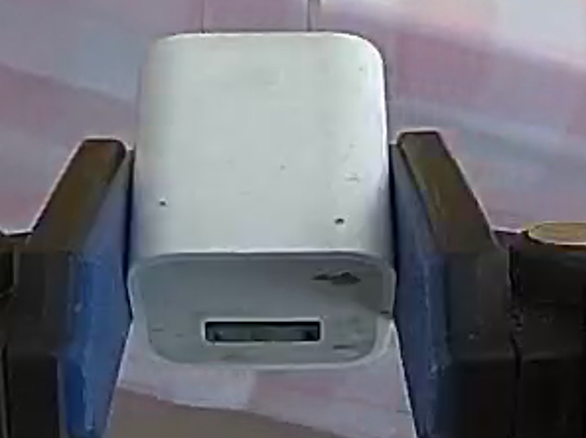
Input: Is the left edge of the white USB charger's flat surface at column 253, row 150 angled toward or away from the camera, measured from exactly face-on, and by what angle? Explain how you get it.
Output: Normal (right, down, forward): x=-0.05, y=-0.56, z=-0.82
Result: 5° away from the camera.
